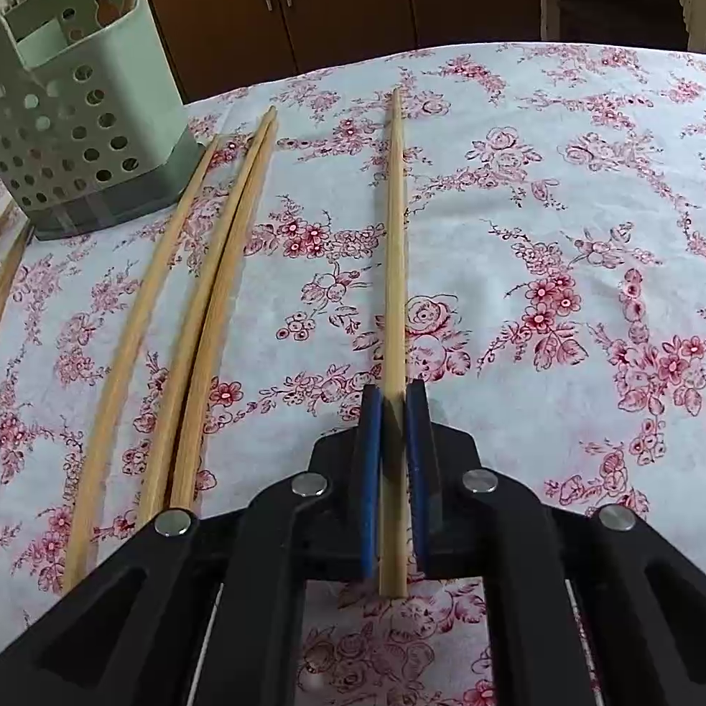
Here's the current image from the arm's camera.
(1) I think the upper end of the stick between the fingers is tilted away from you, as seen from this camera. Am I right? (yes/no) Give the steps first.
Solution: Ends: upper x=396, y=87; lower x=393, y=597
Axis, lower to upper (right, down, forward): (0.06, -0.85, 0.52)
Result: Yes
